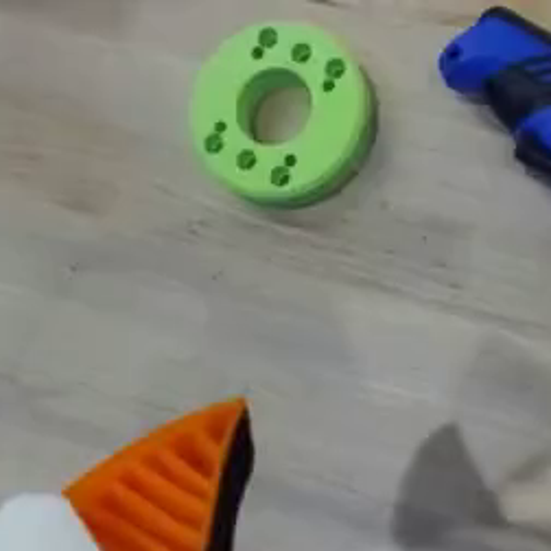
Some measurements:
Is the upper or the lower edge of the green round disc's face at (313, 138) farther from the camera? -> Upper
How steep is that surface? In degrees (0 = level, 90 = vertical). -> 0°
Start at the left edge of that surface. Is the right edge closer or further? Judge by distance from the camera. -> Closer
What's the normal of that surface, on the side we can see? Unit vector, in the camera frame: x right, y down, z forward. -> (-0.35, -0.20, -0.92)
